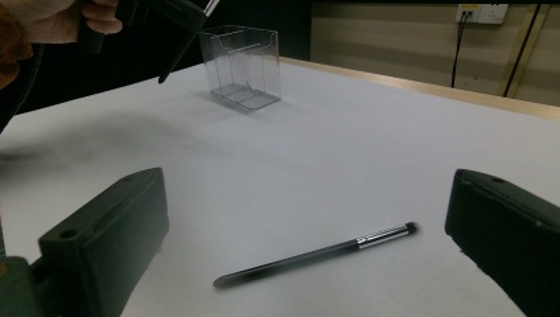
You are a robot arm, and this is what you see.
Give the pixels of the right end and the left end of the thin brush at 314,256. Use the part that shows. 417,226 and 213,285
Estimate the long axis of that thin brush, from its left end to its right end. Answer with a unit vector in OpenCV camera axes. [0.96, -0.21, 0.17]
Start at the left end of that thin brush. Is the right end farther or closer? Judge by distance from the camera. Farther
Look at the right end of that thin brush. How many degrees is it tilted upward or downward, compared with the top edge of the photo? 16 deg up
